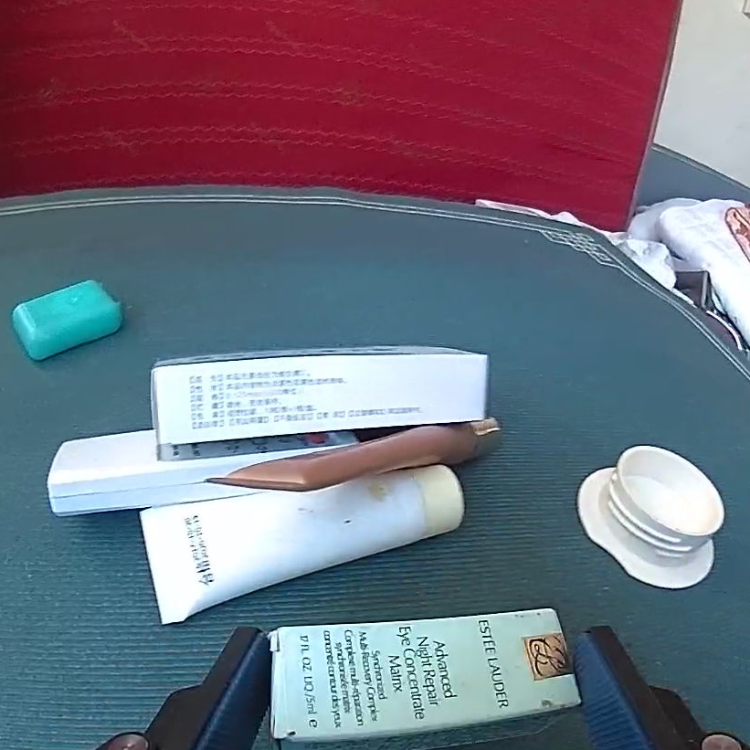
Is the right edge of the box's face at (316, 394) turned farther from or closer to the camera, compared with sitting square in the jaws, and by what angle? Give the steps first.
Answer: Normal (right, down, forward): [0.34, 0.04, -0.94]
Line between the fingertips: [1.00, 0.00, -0.06]
Result: 23 degrees farther
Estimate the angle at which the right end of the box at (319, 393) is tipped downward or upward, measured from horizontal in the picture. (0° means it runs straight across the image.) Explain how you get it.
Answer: Ends: right (487, 385); left (152, 407)
Result: 4 degrees up
